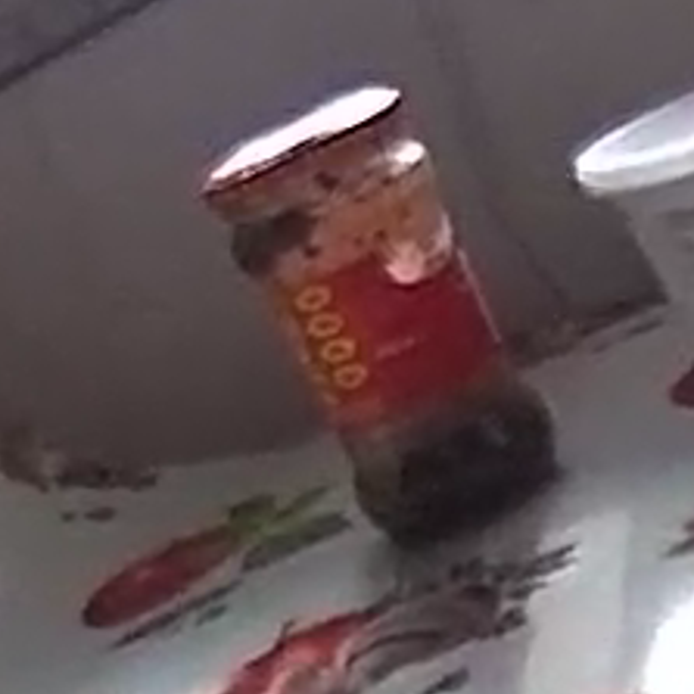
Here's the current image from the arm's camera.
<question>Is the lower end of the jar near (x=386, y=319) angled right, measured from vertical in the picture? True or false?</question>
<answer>True</answer>
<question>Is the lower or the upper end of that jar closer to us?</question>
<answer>The upper end</answer>
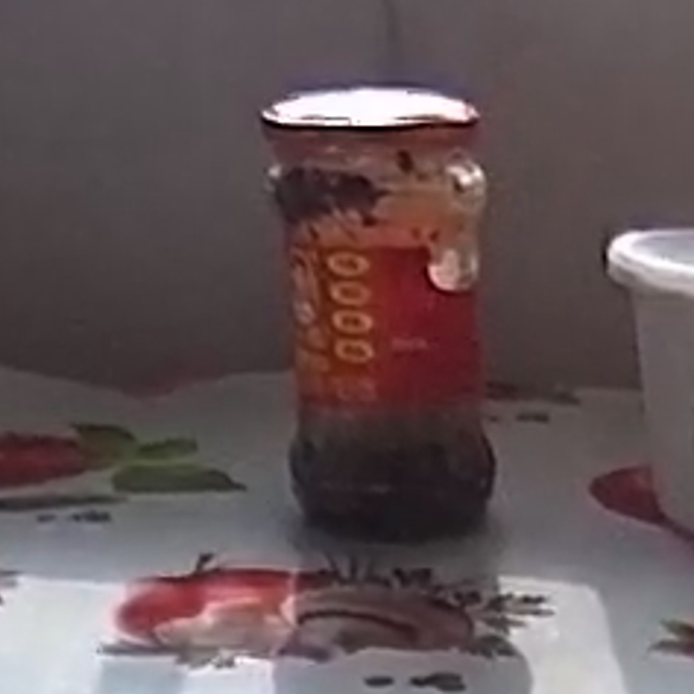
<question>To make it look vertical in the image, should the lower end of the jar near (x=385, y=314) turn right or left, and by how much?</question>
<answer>Turn it left by 3 degrees</answer>
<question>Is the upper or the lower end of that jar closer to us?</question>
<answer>The upper end</answer>
